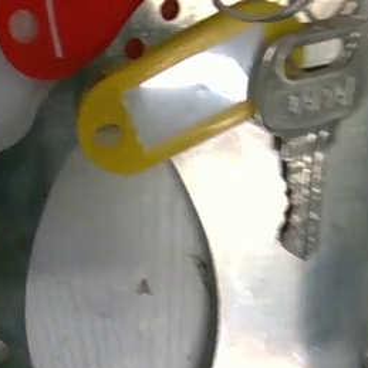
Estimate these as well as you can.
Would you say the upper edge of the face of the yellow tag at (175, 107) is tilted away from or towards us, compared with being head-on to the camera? Towards.
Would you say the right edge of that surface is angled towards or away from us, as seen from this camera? Away.
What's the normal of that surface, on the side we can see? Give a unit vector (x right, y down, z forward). x=0.28, y=0.37, z=-0.89
